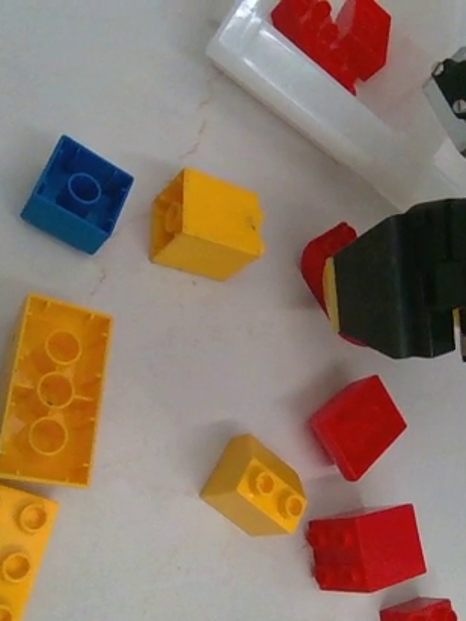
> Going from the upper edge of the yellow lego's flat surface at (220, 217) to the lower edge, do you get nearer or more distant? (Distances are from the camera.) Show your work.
Normal (right, down, forward): (0.53, -0.32, -0.78)
Result: Nearer
